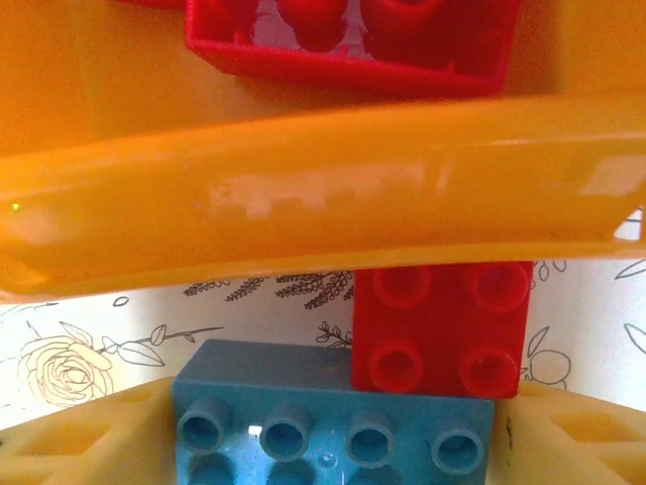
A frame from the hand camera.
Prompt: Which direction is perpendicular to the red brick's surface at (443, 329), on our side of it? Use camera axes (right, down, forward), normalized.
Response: [-0.11, 0.20, -0.97]

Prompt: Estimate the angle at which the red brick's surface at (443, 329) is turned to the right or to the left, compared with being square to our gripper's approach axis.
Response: To the left by 7 deg.

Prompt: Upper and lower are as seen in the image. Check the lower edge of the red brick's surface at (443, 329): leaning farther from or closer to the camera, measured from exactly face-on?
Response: Farther from the camera.

